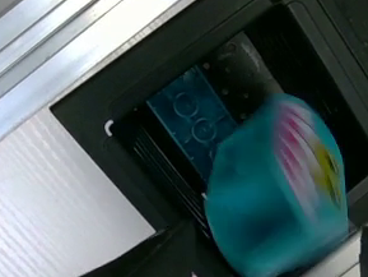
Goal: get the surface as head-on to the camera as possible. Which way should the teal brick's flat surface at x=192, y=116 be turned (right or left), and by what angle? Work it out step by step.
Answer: Normal (right, down, forward): x=-0.05, y=0.17, z=-0.98
Result: turn it right by 2 degrees
